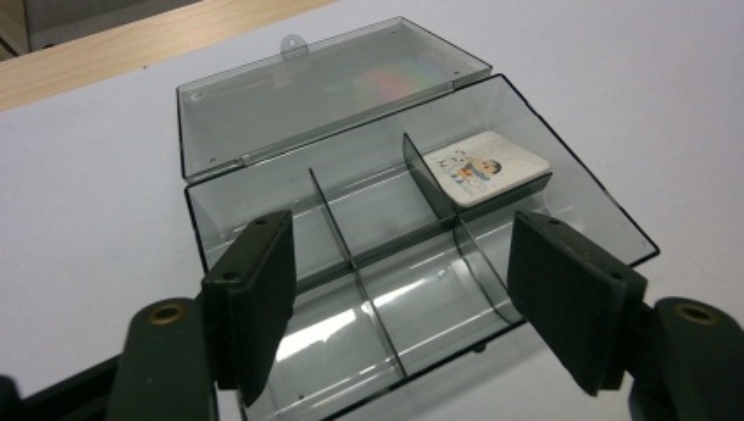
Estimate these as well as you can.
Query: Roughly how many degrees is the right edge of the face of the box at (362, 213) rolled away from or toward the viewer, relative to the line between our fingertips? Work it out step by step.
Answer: Normal (right, down, forward): (-0.01, -0.48, -0.88)
Line between the fingertips: (1.00, 0.01, 0.00)
Result: toward by 1 degree
